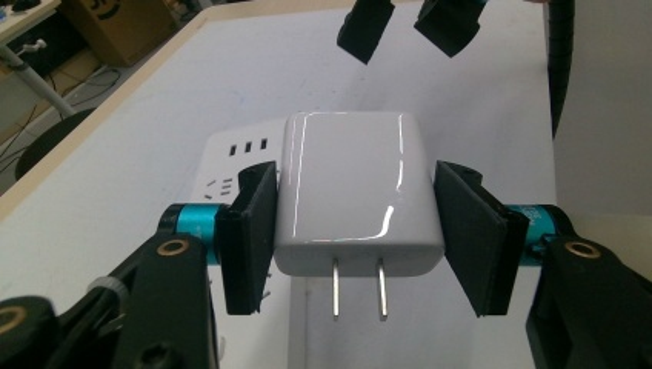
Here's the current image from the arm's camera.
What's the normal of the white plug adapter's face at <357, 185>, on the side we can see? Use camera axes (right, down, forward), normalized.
[0.00, -0.57, -0.82]

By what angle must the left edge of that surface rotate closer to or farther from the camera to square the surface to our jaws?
0°

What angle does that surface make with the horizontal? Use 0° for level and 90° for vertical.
15°

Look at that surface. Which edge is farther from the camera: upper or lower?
Upper

